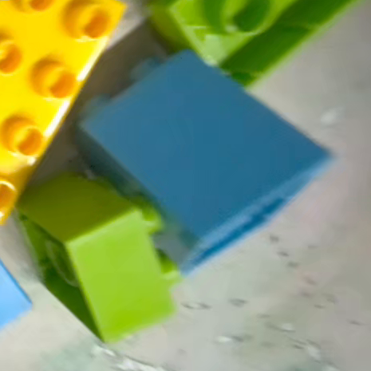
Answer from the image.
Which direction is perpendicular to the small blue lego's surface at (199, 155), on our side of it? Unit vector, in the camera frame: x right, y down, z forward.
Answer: [0.14, -0.28, -0.95]
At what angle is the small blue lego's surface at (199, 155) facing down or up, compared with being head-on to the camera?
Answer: 19 degrees up.
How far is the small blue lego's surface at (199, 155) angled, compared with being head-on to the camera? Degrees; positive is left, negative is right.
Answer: -9
